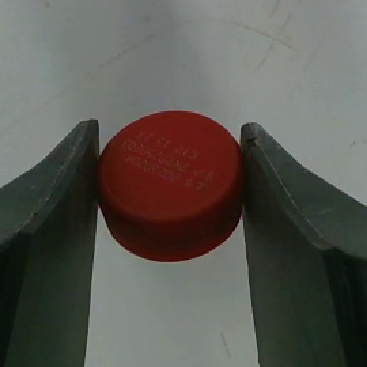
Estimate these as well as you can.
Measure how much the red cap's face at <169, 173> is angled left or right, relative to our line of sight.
Left by 4°
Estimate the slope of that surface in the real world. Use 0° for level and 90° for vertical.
38°
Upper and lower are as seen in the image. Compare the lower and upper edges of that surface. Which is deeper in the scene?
Upper
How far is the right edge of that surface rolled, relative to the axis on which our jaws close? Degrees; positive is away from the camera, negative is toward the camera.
-2
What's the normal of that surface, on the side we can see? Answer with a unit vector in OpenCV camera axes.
(-0.03, -0.47, -0.88)
